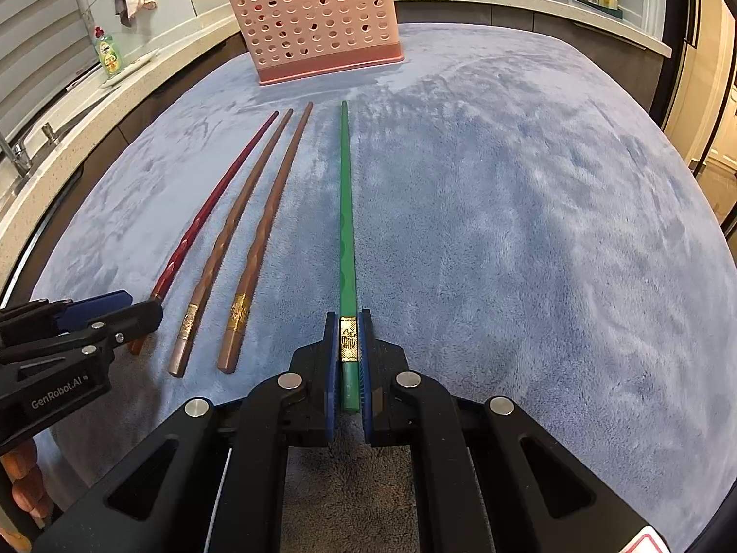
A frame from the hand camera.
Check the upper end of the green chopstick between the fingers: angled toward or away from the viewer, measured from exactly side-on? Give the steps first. Ends: upper column 344, row 100; lower column 350, row 411
Axis, lower to upper (right, down, forward): [-0.06, -0.84, 0.55]
Result: away
